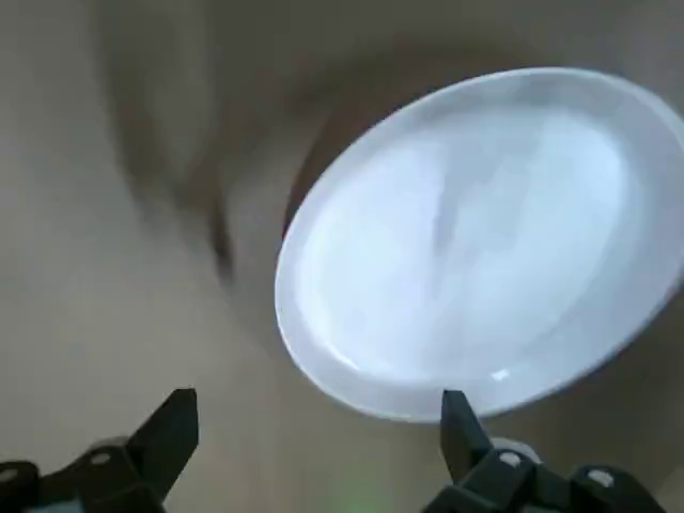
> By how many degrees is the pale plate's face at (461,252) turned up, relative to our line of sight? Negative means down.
-34
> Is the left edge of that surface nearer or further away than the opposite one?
Nearer
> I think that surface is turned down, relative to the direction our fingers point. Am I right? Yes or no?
Yes
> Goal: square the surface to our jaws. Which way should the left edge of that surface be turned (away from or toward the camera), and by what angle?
Turn it away from the camera by 7 deg
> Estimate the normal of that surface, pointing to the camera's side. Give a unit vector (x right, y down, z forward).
[0.11, 0.54, -0.84]
